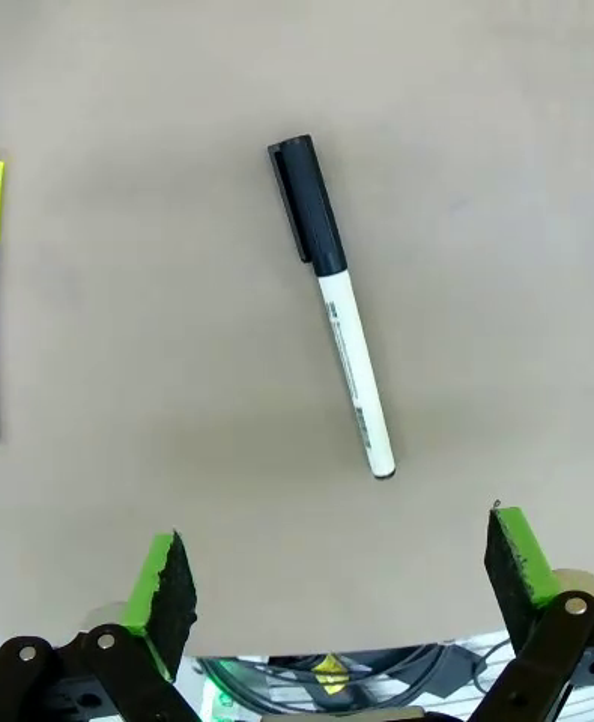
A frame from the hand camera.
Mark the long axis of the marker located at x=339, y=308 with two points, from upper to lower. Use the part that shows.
x=288, y=139 and x=387, y=477
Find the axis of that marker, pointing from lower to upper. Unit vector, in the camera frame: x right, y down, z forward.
(-0.29, -0.89, -0.35)
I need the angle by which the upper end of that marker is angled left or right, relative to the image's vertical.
left by 16°
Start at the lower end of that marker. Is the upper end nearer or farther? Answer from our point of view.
nearer
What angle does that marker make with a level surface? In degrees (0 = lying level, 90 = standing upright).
3°
